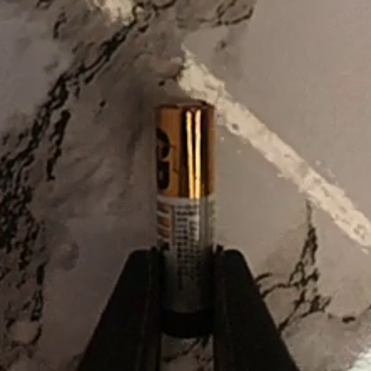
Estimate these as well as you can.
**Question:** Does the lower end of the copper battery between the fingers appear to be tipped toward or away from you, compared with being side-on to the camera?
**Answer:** away from me

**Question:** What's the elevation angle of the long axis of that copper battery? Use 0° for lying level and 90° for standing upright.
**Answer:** 0 degrees

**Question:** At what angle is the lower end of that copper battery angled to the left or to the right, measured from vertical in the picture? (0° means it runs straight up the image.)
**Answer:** 2 degrees to the right

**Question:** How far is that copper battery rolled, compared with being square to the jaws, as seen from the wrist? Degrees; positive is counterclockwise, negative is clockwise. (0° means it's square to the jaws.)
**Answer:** 1

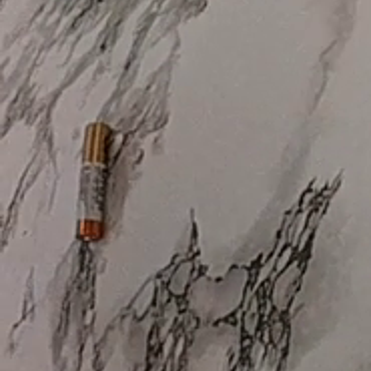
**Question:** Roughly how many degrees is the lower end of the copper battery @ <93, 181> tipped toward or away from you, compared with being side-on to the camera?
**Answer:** 18 degrees toward me

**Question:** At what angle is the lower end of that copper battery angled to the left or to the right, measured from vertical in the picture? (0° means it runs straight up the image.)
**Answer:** 4 degrees to the left

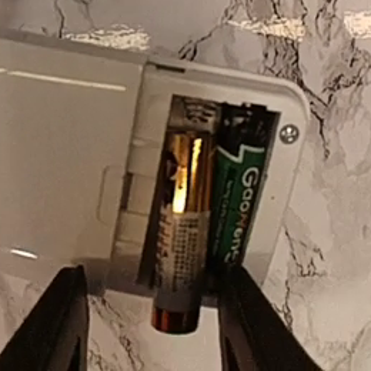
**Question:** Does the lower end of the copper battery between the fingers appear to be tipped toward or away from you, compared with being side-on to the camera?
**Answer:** away from me

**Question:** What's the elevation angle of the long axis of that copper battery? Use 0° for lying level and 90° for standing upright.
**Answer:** 7 degrees

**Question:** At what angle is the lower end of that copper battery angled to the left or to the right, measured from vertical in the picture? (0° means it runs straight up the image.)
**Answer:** 4 degrees to the left

